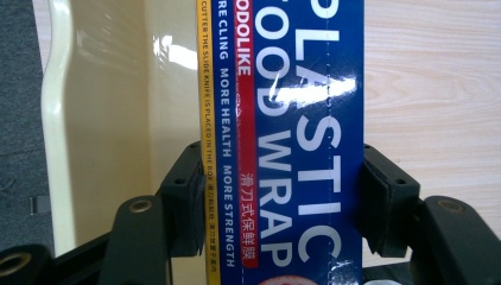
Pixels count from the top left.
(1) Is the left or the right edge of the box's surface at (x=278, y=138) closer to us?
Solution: Left
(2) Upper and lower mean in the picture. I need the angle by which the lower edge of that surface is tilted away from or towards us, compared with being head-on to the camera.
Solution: Away by 3°
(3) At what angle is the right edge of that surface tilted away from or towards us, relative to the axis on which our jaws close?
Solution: Away by 6°
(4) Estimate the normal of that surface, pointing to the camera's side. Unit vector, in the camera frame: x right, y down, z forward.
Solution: [0.09, 0.06, -0.99]
